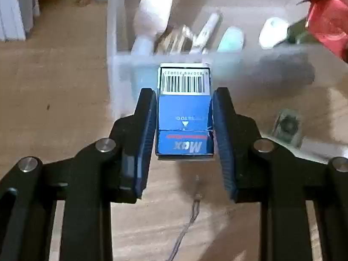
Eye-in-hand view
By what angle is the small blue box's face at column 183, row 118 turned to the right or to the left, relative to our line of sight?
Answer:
1 deg left
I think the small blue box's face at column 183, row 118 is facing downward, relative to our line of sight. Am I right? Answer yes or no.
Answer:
no
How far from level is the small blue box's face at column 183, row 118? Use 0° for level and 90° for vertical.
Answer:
19 deg
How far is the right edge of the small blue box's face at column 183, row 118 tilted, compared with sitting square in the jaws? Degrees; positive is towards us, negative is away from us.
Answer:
1
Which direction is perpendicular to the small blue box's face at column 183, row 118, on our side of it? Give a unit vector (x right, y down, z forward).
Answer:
[-0.05, -0.19, -0.98]
